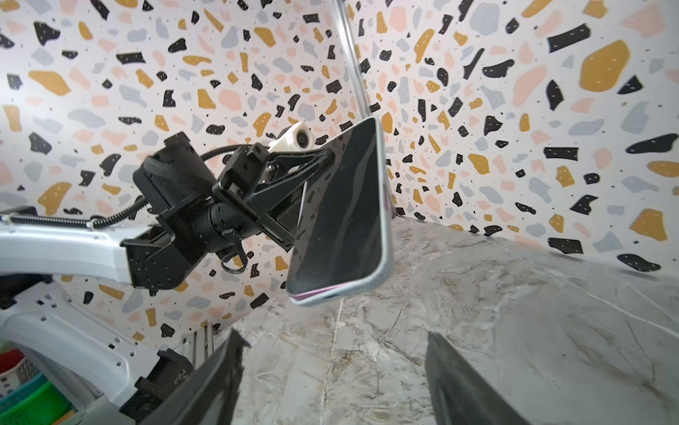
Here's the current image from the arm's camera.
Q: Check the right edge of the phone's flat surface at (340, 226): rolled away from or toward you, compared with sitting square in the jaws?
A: Toward.
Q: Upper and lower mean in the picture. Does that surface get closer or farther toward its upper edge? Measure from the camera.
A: Farther.
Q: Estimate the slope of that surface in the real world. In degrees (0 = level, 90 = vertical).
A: 29°.
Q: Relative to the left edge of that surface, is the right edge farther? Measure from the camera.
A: No.
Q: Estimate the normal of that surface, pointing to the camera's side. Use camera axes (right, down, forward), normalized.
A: x=-0.58, y=-0.56, z=-0.59
